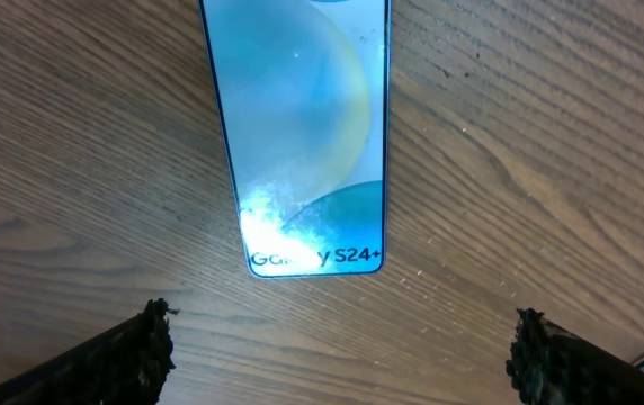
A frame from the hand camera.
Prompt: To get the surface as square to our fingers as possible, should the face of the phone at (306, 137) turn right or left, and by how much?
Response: Turn it 2° left

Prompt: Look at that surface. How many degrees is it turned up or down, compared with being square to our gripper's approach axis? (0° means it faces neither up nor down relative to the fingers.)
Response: 0°

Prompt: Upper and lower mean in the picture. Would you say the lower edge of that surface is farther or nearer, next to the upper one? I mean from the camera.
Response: Farther

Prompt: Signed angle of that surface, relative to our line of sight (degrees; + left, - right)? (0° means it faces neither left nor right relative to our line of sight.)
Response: 4

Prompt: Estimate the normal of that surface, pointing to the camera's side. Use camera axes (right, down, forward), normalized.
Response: [-0.03, 0.44, -0.90]

